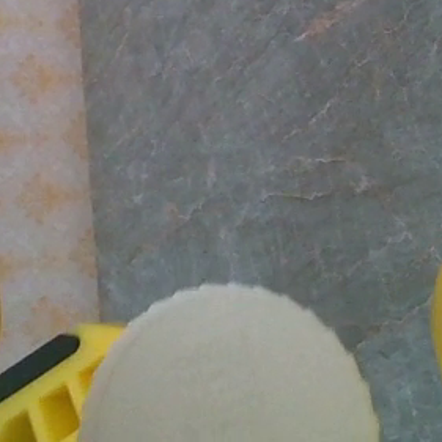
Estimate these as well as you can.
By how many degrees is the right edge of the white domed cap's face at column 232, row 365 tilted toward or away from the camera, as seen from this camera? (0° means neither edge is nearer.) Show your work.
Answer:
Normal (right, down, forward): [-0.09, -0.35, -0.93]
Result: toward by 4 degrees
